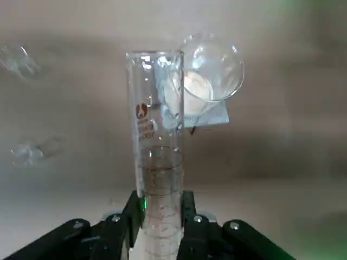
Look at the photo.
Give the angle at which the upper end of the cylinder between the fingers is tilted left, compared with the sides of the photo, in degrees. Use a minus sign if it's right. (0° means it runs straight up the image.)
5

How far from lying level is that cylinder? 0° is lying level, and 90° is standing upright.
23 degrees.

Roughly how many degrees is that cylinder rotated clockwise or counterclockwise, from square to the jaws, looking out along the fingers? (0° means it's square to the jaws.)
Counterclockwise by 3 degrees.

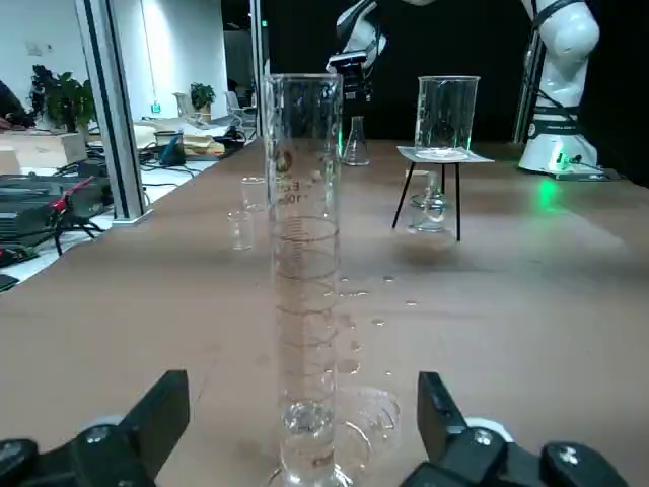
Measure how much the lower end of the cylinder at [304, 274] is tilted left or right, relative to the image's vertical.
Right by 1 degree.

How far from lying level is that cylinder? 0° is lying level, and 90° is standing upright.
90 degrees.

